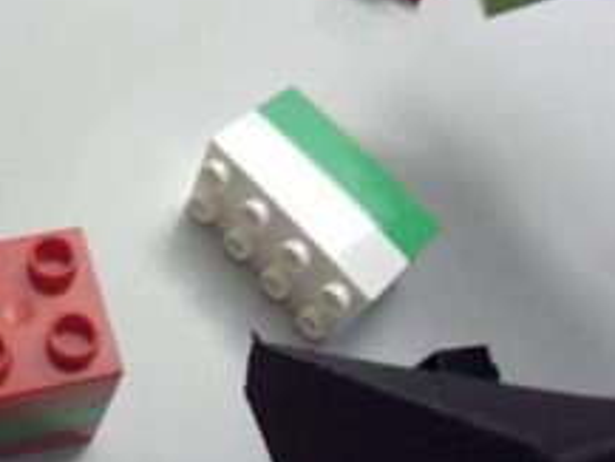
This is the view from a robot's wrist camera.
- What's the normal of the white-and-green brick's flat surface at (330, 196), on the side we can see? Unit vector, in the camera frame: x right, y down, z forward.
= x=0.35, y=-0.50, z=-0.79
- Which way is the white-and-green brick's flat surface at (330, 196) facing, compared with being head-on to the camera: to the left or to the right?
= Right
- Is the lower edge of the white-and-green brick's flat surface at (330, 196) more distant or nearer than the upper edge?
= Nearer
